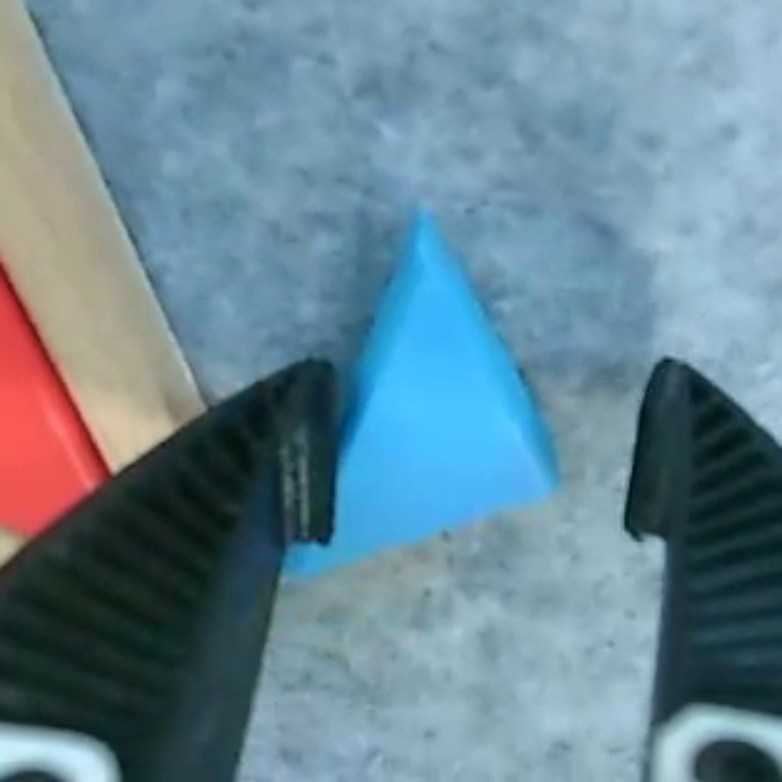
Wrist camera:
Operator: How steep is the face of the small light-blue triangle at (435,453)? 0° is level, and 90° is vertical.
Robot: 0°
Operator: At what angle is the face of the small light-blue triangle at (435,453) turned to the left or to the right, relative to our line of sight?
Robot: 0°
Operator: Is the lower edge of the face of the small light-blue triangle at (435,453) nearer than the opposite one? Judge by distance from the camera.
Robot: no
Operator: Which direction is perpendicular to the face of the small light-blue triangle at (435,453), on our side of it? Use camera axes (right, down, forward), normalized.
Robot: (-0.04, 0.59, -0.80)
